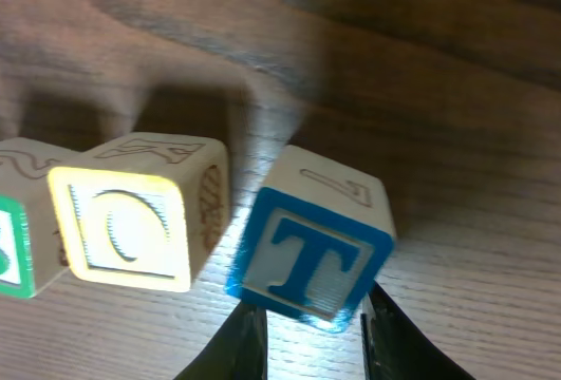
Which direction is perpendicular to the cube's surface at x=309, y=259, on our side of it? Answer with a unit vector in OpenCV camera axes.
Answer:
[-0.13, 0.28, -0.95]
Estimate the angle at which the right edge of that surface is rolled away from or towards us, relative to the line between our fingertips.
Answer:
3° towards us
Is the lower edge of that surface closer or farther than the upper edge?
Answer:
farther
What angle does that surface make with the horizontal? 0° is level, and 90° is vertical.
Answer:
7°
